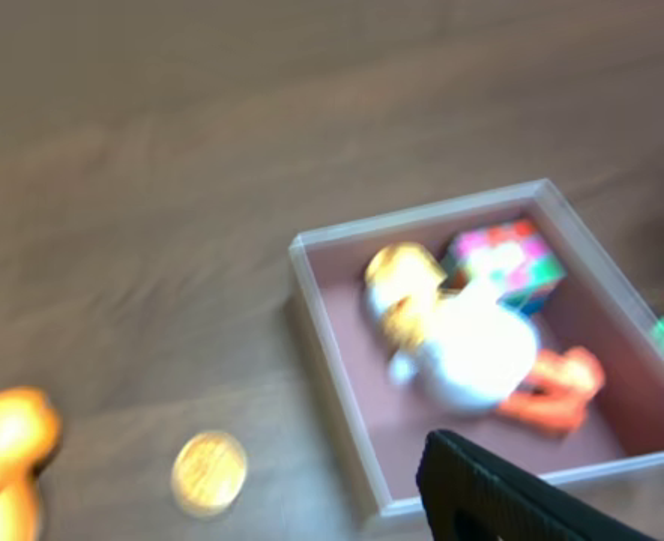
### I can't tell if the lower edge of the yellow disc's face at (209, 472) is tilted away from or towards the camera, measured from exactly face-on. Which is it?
towards

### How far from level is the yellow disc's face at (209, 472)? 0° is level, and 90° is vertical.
1°

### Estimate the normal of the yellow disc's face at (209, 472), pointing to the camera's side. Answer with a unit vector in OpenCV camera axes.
[0.08, -0.54, -0.84]

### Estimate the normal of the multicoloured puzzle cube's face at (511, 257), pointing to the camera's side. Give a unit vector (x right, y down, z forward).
[0.06, -0.54, -0.84]

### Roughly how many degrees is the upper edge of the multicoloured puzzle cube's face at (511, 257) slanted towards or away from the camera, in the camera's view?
away by 36°

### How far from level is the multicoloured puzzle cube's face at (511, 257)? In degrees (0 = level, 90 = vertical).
1°

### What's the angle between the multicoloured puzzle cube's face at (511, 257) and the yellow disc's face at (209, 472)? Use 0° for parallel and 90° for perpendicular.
1°

